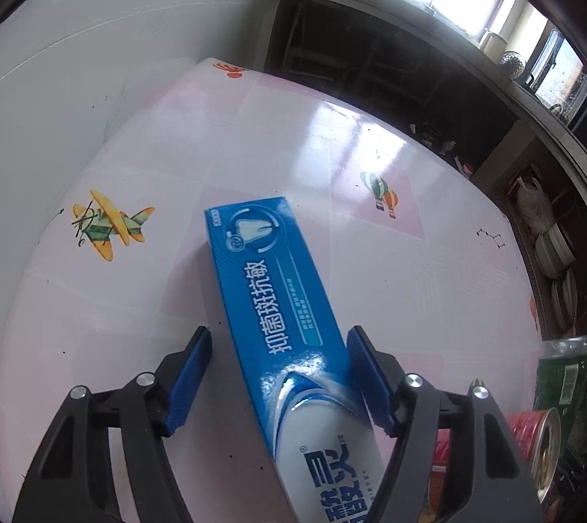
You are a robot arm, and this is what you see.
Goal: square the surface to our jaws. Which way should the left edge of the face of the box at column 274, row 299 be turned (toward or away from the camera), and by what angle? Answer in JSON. {"turn": "away", "degrees": 9}
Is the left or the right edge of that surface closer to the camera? left
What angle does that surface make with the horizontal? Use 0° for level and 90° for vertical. 2 degrees
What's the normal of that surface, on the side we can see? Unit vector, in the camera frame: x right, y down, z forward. (0.22, -0.47, -0.86)
